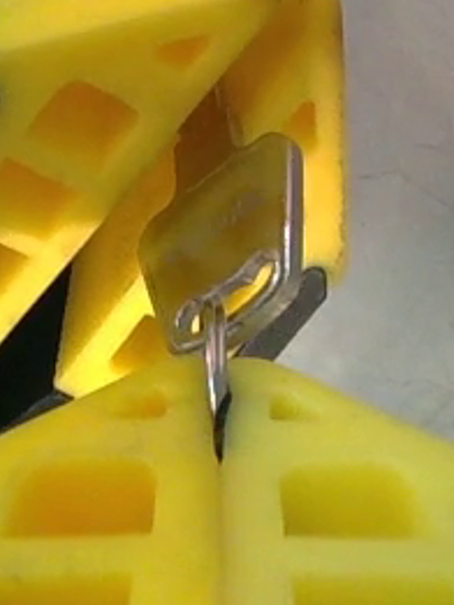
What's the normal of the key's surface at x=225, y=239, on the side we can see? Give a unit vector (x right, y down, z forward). [-0.65, -0.19, -0.74]
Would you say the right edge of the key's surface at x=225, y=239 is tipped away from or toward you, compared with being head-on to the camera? Toward
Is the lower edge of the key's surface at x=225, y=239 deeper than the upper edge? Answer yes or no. No
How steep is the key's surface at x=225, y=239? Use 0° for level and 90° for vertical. 19 deg
